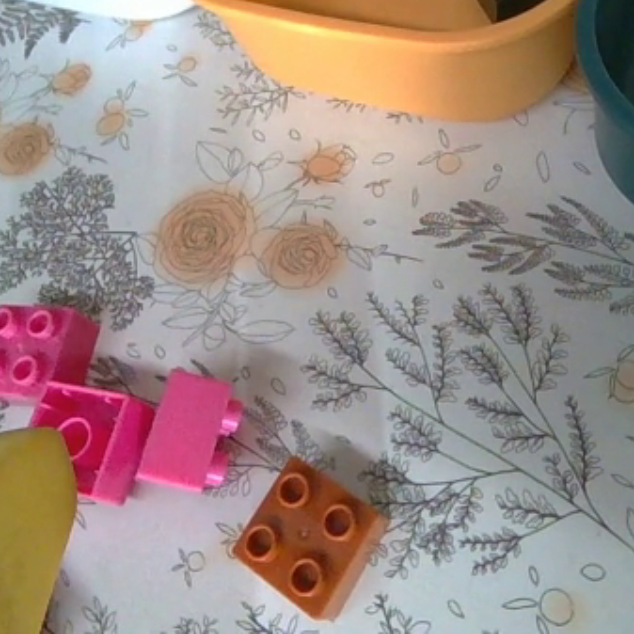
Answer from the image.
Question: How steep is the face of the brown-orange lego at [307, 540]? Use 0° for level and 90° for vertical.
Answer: 2 deg.

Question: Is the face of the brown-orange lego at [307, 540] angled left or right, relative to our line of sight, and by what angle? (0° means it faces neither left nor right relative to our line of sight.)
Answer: Left by 17 deg.

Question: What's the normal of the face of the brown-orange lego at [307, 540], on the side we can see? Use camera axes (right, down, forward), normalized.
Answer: [-0.28, -0.36, -0.89]

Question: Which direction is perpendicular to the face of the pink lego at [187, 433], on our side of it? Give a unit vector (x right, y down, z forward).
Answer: [0.08, -0.25, -0.96]

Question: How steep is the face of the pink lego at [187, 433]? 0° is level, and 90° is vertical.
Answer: 21 deg.

